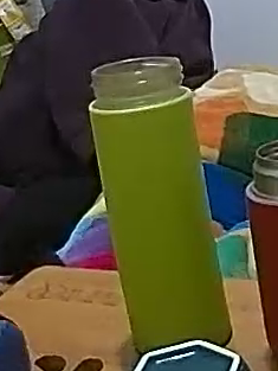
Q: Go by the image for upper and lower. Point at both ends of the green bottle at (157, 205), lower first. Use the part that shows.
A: (183, 351) and (135, 58)
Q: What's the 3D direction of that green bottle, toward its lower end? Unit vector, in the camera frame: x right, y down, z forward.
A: [0.15, 0.94, 0.31]
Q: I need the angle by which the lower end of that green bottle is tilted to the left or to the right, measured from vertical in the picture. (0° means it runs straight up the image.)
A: 9 degrees to the right
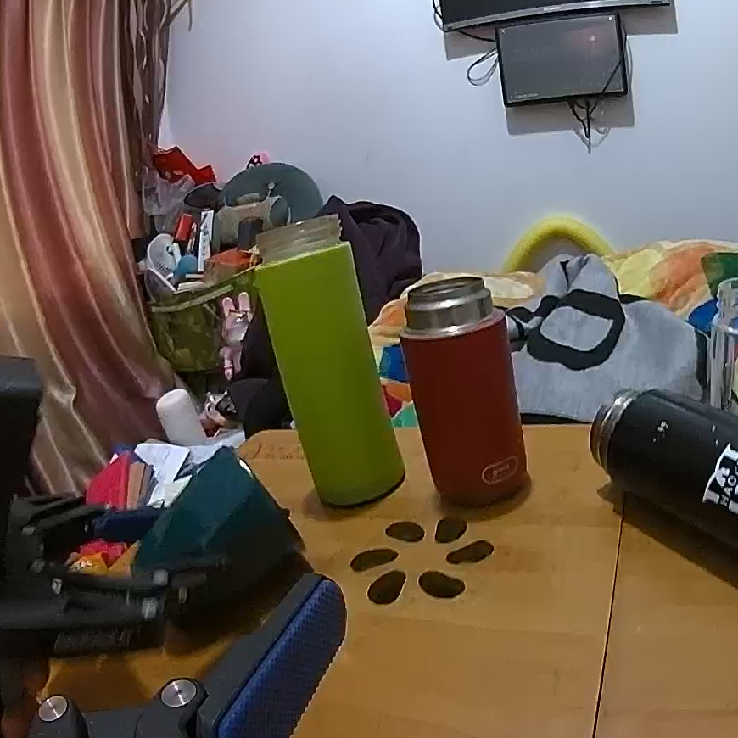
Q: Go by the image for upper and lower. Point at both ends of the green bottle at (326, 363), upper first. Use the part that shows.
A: (295, 224) and (368, 501)
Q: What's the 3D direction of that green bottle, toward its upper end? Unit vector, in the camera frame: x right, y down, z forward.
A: [-0.24, -0.93, -0.28]
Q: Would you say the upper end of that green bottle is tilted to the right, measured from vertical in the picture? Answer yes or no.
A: no
